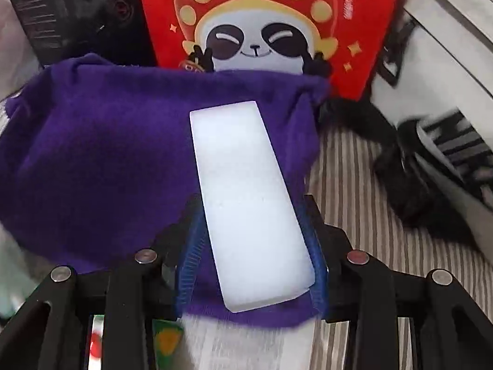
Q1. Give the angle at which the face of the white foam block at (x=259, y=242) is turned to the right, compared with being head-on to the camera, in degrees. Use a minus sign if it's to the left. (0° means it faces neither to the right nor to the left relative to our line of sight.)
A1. -5

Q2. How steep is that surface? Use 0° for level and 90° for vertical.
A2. 11 deg

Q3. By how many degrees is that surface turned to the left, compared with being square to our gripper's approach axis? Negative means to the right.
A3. 9

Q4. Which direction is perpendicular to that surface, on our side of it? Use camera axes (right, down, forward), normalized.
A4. [-0.13, -0.30, -0.94]

